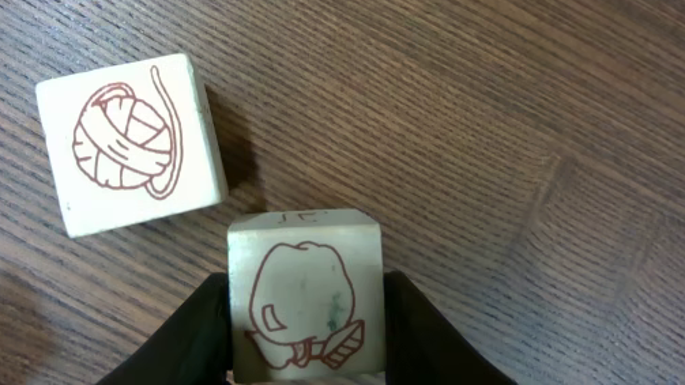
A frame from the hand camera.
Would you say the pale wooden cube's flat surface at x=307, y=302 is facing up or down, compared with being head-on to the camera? Down
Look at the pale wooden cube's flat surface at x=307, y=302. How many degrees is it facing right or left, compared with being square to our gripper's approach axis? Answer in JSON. {"direction": "right", "degrees": 6}
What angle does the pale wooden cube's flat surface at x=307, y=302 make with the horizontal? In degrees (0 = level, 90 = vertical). 3°
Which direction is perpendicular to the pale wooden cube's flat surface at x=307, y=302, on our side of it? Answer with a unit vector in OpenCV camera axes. (0.16, 0.09, -0.98)
